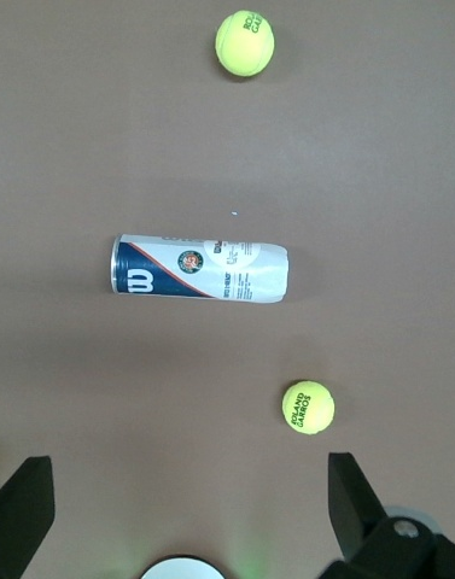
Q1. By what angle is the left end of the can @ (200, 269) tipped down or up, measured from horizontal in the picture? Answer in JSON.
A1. {"direction": "up", "degrees": 4}

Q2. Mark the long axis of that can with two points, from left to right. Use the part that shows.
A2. (111, 263) and (287, 275)

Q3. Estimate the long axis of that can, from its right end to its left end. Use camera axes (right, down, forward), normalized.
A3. x=-1.00, y=-0.07, z=-0.03

